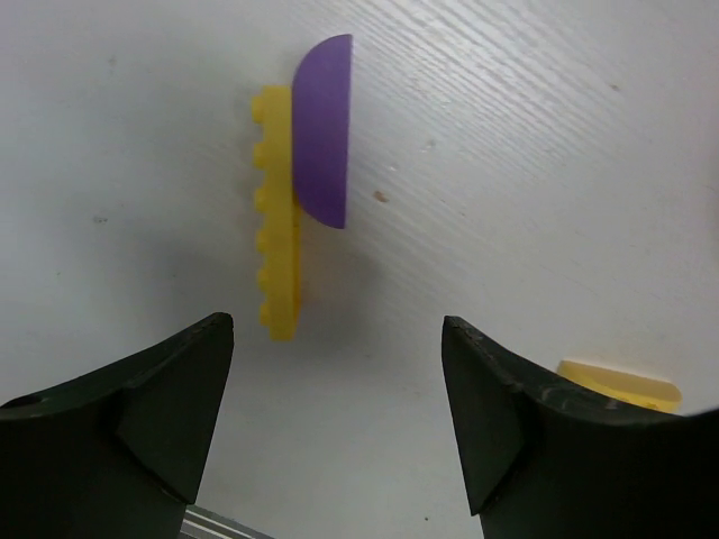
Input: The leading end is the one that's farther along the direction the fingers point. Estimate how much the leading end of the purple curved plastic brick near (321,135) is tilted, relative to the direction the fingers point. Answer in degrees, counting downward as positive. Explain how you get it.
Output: Ends: upper (323,33); lower (319,226)
Axis, lower to upper (right, down, forward): x=0.05, y=-0.95, z=-0.32
Fingers: x=0.00, y=-0.77, z=0.64
Result: -58
